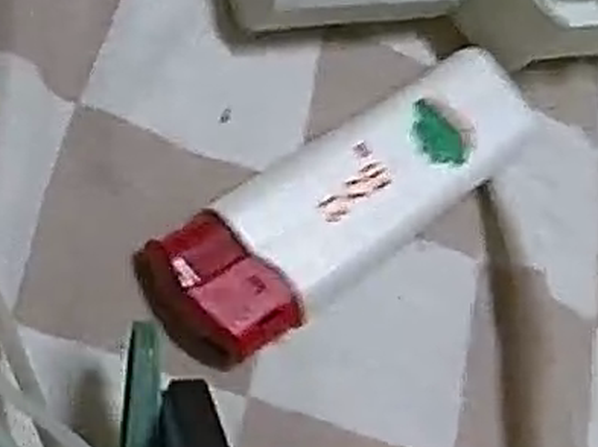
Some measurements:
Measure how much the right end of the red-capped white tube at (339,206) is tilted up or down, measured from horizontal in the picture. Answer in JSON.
{"direction": "up", "degrees": 36}

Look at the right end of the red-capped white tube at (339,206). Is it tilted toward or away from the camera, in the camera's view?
Away.

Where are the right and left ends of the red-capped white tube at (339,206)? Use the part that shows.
(510,76) and (164,332)

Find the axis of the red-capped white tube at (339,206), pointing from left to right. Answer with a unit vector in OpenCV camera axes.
[0.70, -0.49, 0.52]

